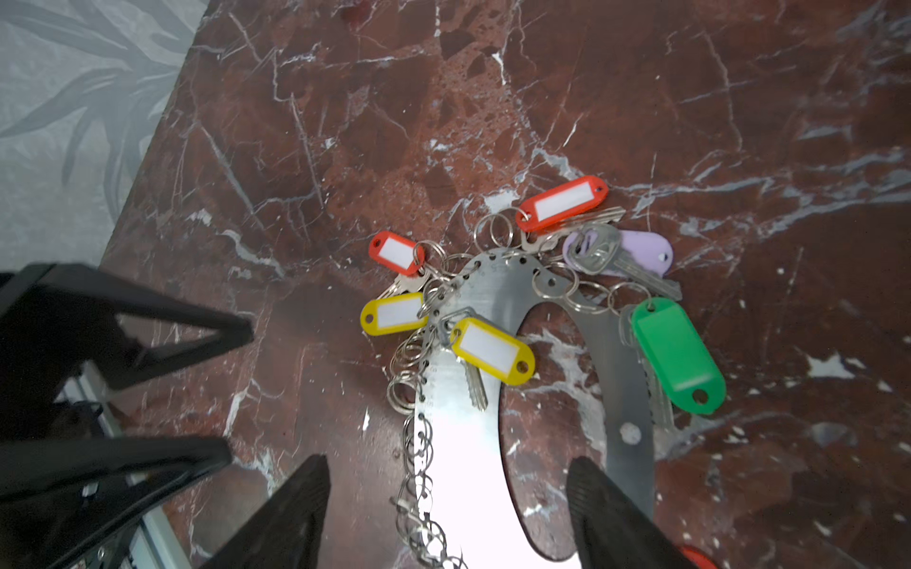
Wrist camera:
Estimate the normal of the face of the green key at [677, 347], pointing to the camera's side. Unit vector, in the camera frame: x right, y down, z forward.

[-0.39, -0.20, -0.90]

